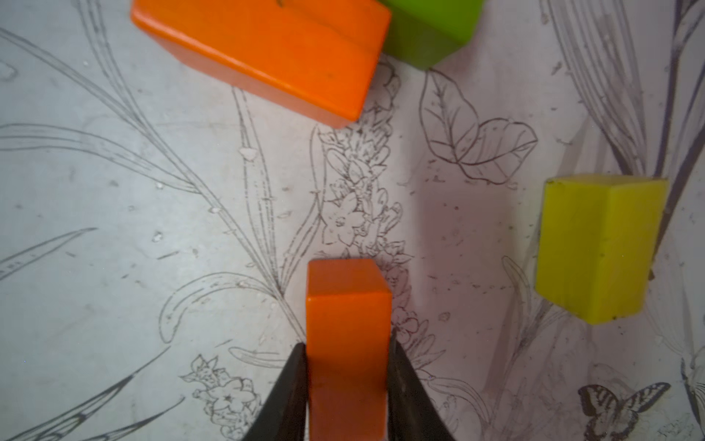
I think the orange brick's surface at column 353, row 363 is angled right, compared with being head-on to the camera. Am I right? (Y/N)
Y
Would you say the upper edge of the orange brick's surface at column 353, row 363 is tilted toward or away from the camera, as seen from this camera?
Toward the camera.
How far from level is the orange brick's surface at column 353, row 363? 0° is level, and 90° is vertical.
2 degrees.
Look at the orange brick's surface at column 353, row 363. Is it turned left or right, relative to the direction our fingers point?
Right.
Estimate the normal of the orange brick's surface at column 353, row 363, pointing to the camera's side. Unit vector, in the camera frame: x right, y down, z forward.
x=0.20, y=0.22, z=-0.95
